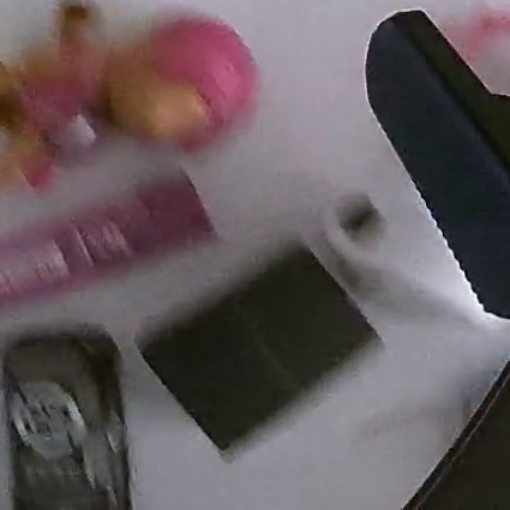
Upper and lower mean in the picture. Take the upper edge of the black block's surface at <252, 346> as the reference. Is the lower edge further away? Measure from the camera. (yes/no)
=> Yes.
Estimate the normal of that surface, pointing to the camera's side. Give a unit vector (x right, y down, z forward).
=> (0.13, 0.07, -0.99)
